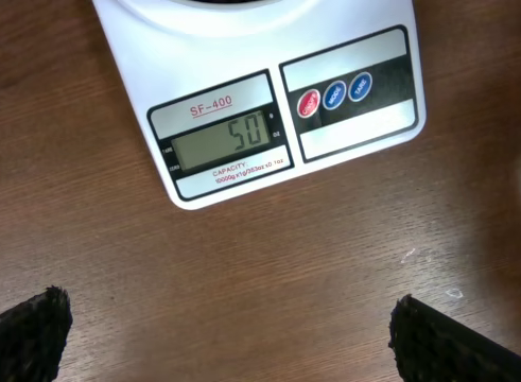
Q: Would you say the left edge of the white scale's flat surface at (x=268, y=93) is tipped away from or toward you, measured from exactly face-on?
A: toward
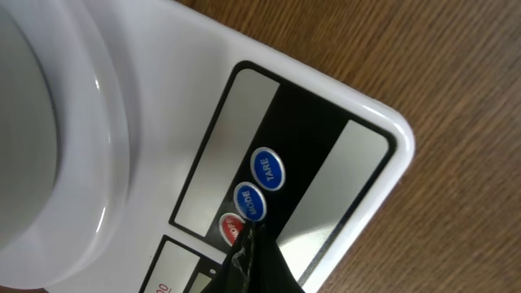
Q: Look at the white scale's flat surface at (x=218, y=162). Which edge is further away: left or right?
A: left
